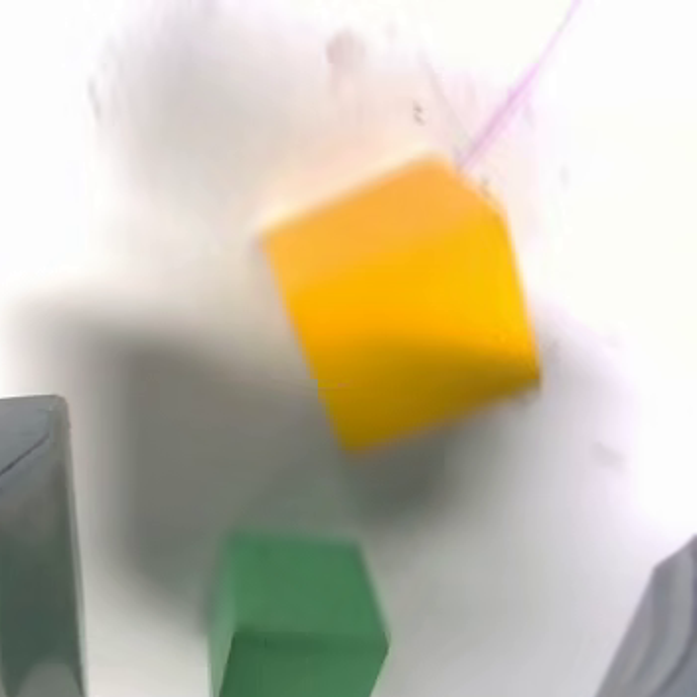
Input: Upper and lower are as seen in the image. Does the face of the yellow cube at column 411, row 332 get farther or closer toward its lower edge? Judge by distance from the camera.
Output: Farther.
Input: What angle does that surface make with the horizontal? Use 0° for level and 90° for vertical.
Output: 8 deg.
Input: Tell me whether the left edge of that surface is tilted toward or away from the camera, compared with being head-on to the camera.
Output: Toward the camera.
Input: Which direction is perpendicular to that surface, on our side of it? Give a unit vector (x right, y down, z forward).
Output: x=0.19, y=0.29, z=-0.94
